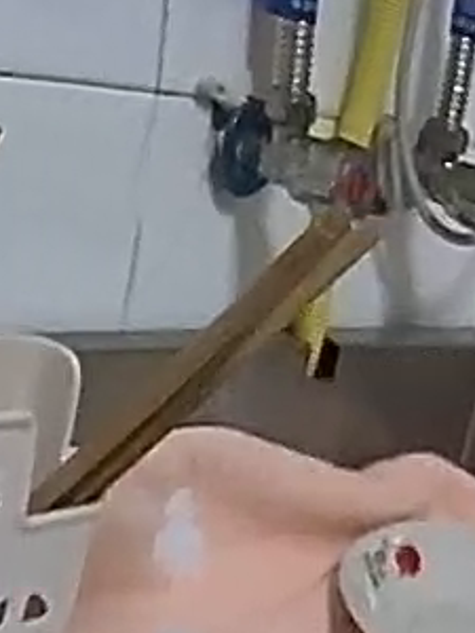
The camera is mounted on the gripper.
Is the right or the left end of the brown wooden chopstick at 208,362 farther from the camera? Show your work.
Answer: Ends: right 368,200; left 39,519
Axis, left to right (right, down, forward): (0.73, -0.67, -0.15)
Result: left
